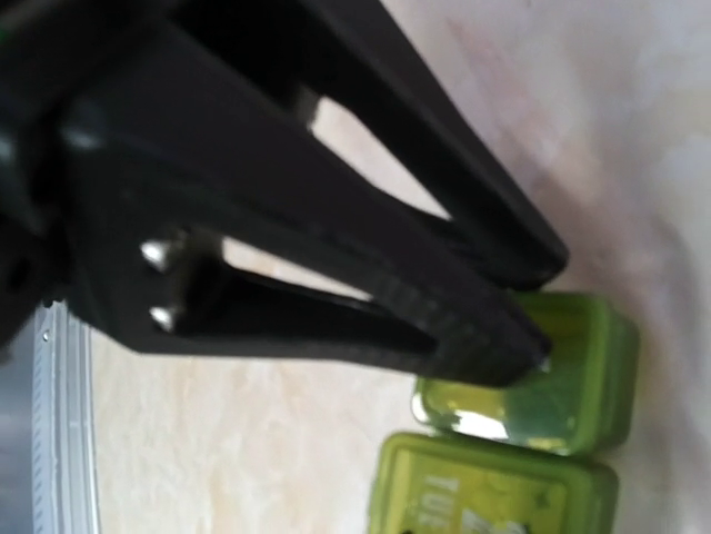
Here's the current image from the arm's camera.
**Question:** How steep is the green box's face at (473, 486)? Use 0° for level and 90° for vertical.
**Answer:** 12°

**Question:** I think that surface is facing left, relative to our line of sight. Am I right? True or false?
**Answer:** true

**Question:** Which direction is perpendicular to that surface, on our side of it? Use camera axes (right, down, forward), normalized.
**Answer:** (-0.56, -0.26, -0.79)

